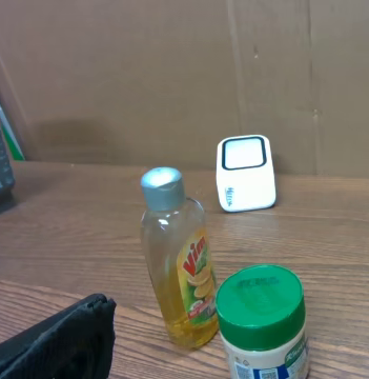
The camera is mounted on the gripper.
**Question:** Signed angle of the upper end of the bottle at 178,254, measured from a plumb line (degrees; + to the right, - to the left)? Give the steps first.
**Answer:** Ends: upper 161,167; lower 196,347
Axis, lower to upper (right, down, forward): [-0.16, -0.95, -0.26]
Up: [-0.20, -0.90, -0.38]
Result: 4

